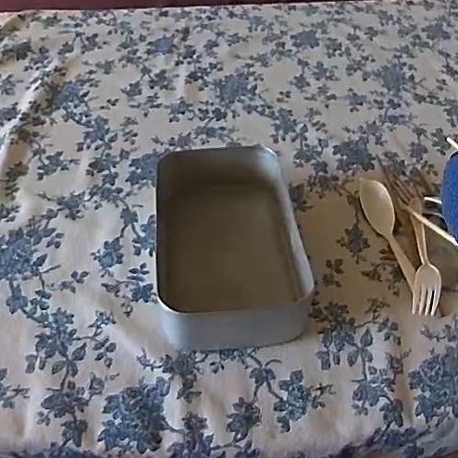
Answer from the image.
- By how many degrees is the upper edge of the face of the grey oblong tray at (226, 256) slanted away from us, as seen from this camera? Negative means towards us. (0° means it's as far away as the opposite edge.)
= 41
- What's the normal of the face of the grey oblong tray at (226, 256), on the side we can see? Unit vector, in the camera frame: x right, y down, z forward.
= [-0.01, -0.70, -0.72]
